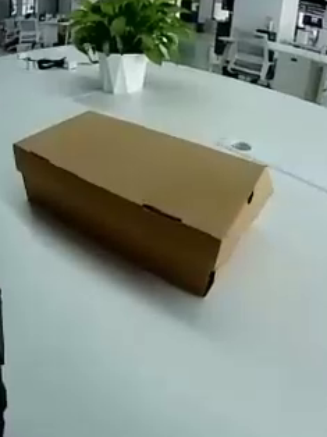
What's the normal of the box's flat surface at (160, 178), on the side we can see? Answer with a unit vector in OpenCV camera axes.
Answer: [0.05, -0.75, -0.66]
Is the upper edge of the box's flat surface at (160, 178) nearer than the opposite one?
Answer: Nope
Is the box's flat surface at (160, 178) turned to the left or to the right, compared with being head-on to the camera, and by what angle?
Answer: 5° to the right
